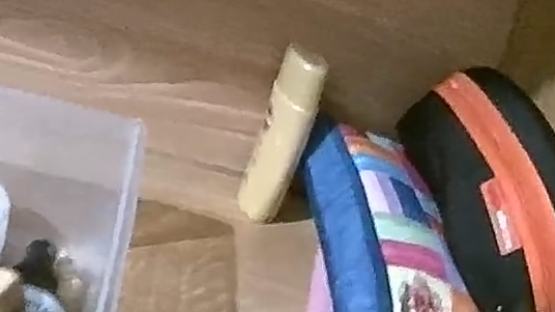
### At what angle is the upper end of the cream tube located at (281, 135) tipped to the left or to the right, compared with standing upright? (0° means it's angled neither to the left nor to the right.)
To the left by 1°.

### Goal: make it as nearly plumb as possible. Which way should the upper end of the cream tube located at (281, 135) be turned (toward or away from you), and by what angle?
Turn it away from me by 1°.

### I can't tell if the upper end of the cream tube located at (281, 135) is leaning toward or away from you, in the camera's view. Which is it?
Toward me.

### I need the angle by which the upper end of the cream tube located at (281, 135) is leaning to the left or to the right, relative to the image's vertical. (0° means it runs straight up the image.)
To the right by 18°.

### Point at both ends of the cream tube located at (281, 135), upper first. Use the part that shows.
(307, 50) and (251, 219)

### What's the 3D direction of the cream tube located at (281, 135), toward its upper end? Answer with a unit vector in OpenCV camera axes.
[0.32, -0.84, -0.43]

